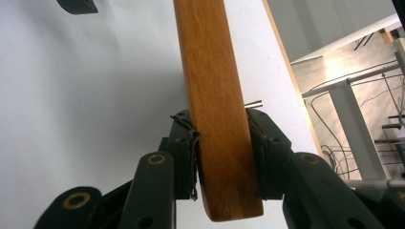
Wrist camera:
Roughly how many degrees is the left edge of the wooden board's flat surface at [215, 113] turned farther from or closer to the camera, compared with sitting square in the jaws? closer by 3 degrees
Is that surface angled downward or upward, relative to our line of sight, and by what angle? up by 11 degrees
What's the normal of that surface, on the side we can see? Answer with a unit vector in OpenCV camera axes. [0.07, -0.19, -0.98]
